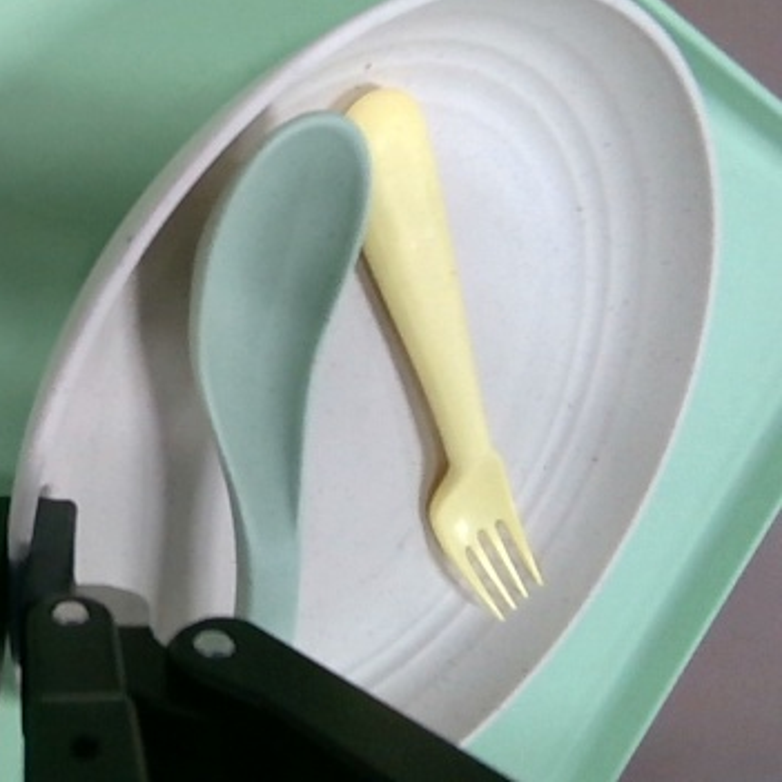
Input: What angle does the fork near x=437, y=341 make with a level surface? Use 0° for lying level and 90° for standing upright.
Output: 3°.
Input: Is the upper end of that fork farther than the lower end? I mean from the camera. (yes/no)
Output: No.
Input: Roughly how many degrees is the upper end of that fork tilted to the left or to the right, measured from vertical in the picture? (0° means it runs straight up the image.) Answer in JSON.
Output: {"direction": "left", "degrees": 13}
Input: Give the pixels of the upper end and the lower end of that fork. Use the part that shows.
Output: x=377, y=89 and x=501, y=618
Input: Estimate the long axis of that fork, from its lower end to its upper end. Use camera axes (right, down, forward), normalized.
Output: [-0.18, -0.74, -0.65]
